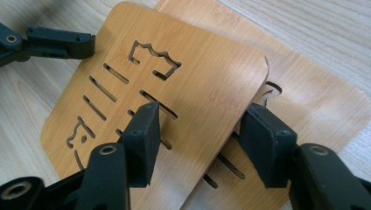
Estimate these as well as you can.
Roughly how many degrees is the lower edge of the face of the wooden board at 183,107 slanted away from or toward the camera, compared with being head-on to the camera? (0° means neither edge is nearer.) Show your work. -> Normal (right, down, forward): x=-0.39, y=-0.12, z=-0.91
Result: 7° toward
